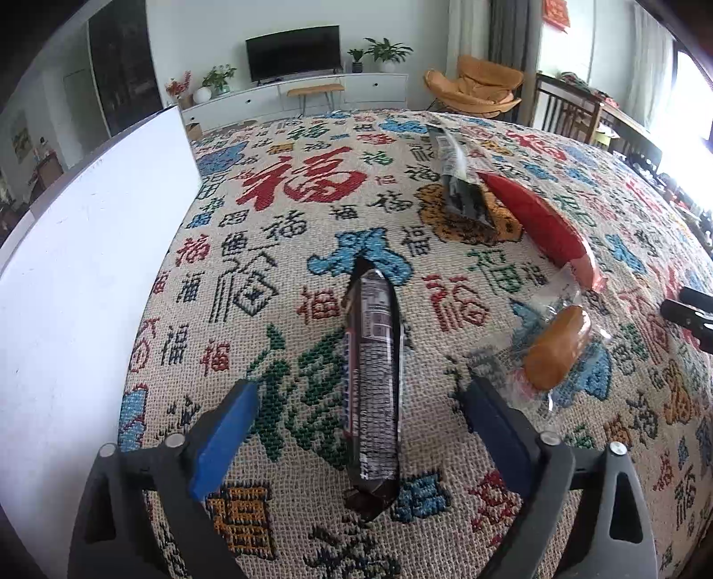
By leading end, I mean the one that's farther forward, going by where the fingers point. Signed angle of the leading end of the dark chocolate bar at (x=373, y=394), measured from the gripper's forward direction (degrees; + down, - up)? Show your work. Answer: Ends: upper (x=372, y=266); lower (x=371, y=519)
Axis, lower to upper (right, down, forward): (0.03, -0.79, 0.62)
Fingers: (0.00, -0.21, 0.98)
Result: -40
